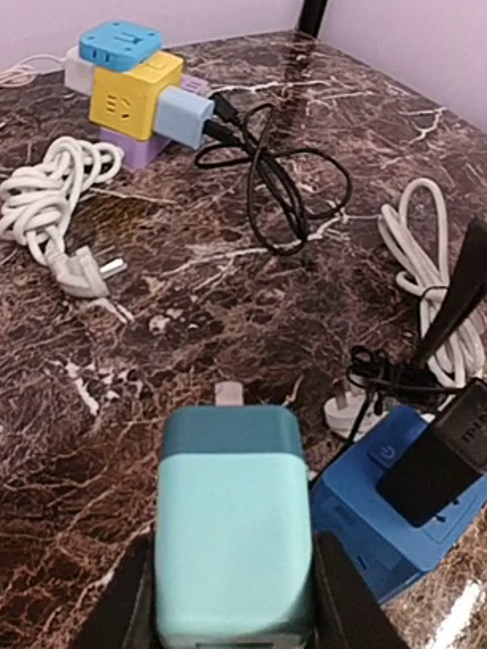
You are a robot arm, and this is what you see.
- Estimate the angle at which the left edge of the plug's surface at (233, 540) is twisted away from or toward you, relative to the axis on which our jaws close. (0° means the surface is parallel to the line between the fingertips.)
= 1 deg toward
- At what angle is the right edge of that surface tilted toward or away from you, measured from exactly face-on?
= 1 deg away
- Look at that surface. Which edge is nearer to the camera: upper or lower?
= lower
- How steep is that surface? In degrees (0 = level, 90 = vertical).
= 11 deg
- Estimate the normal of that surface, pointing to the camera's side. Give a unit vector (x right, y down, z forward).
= [0.02, -0.68, -0.73]
